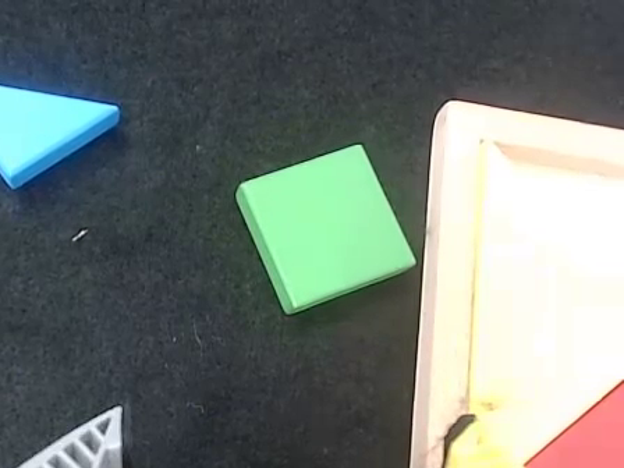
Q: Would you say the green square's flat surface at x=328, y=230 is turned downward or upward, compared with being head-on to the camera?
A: upward
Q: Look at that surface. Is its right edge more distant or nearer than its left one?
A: more distant
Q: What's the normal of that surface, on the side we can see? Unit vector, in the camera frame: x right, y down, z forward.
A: x=0.29, y=-0.33, z=-0.90
